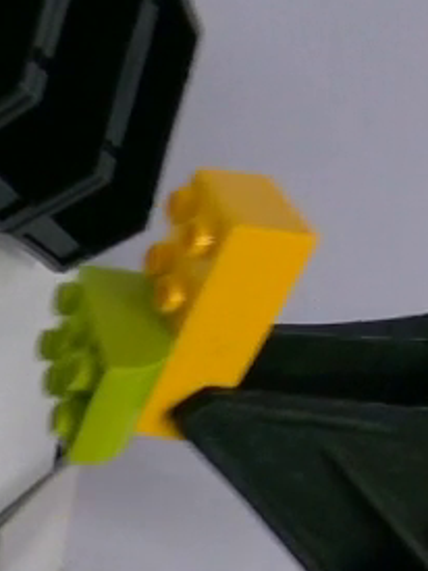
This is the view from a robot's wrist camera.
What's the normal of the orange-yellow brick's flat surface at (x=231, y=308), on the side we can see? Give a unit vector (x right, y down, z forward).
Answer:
(0.36, 0.54, -0.76)
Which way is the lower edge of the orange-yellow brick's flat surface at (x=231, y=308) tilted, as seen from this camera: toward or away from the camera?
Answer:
Away from the camera
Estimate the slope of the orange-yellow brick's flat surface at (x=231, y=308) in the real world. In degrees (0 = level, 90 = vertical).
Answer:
54 degrees
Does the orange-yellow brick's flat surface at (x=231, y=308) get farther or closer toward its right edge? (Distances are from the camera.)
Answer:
Farther
